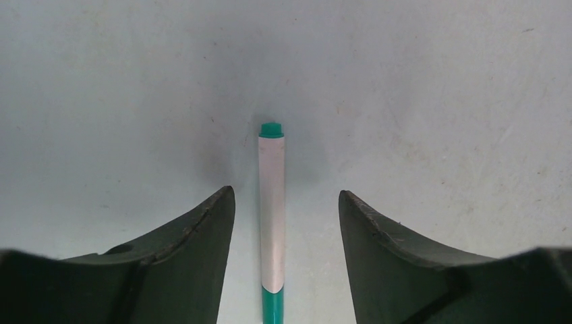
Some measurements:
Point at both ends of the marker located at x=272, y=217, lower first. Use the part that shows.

x=273, y=323 and x=271, y=123

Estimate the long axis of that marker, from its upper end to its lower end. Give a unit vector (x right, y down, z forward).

(0.00, 0.98, 0.18)

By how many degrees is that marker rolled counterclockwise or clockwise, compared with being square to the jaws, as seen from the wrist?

0°.

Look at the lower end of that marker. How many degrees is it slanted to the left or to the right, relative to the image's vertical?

1° to the right.

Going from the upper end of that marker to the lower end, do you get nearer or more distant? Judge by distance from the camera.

More distant.

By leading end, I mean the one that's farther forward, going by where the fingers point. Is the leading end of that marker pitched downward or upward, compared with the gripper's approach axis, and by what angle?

50° upward.

